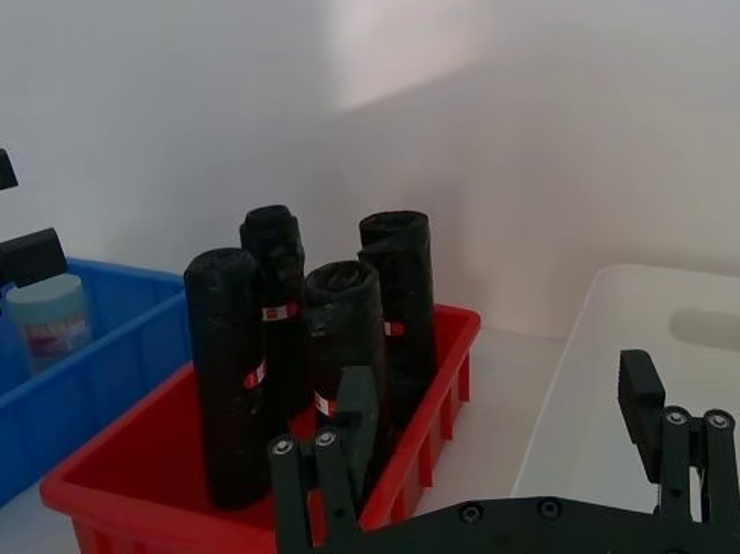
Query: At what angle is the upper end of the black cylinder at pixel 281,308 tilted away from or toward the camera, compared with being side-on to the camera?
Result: Toward the camera by 29 deg.
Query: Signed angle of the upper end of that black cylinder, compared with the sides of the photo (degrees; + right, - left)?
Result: -6
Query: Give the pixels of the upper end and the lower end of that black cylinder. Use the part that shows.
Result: 272,205 and 292,416
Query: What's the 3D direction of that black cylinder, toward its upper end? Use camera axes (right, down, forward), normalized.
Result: x=-0.05, y=-0.90, z=-0.44
